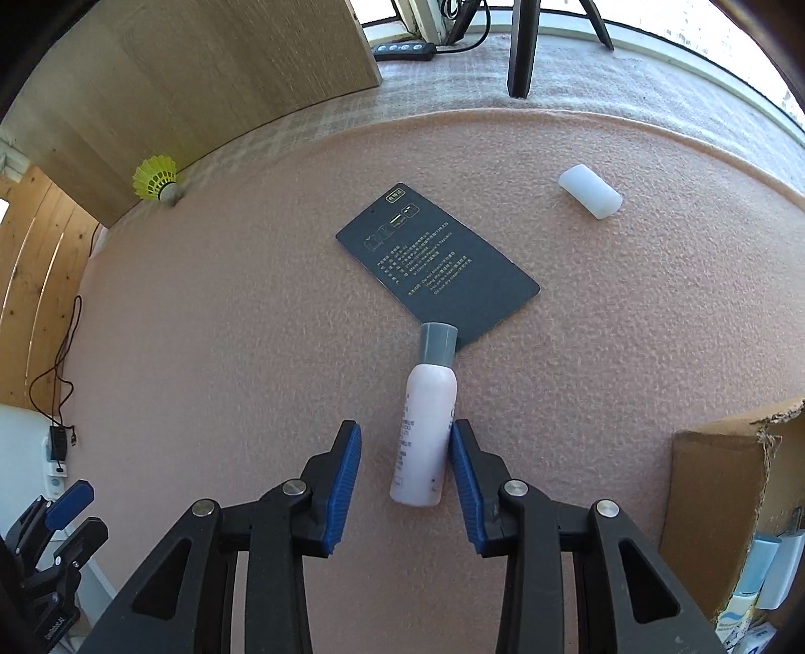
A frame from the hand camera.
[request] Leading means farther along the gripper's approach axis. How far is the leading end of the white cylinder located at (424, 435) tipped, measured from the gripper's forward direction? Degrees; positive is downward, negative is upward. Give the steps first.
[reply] Ends: upper (434, 364); lower (413, 506)
Axis, lower to upper (right, down, forward): (0.14, -0.97, 0.20)
Fingers: (0.00, -0.19, 0.98)
Result: -68
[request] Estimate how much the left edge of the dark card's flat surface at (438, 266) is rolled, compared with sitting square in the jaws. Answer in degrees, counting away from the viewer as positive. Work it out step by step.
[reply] Normal (right, down, forward): (-0.28, -0.27, -0.92)
Line between the fingertips: (1.00, 0.00, 0.00)
Result: 16
